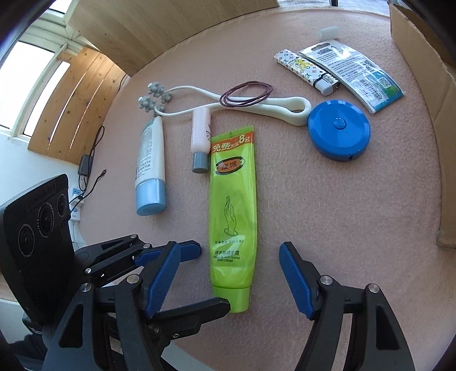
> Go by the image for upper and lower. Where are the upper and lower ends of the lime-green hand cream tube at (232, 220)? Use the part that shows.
(232, 126) and (232, 313)
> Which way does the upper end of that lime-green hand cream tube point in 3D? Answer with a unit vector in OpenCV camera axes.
[0.00, -0.93, 0.36]
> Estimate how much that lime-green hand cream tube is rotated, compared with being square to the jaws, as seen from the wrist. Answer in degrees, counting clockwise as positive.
0
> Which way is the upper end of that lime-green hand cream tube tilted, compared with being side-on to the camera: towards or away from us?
away
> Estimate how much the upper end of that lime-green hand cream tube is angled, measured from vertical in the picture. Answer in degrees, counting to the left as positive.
0
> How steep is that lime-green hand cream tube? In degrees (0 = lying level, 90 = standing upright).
4°
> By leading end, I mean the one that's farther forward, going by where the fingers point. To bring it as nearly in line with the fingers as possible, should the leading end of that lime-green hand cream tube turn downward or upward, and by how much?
turn it 58° down
